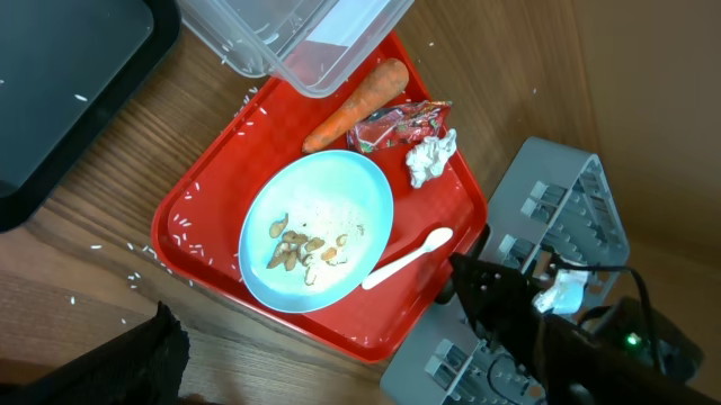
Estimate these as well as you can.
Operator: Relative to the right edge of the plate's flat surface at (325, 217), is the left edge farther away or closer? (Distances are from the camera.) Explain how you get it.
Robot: Normal (right, down, forward): x=0.56, y=0.32, z=-0.76
Result: Closer
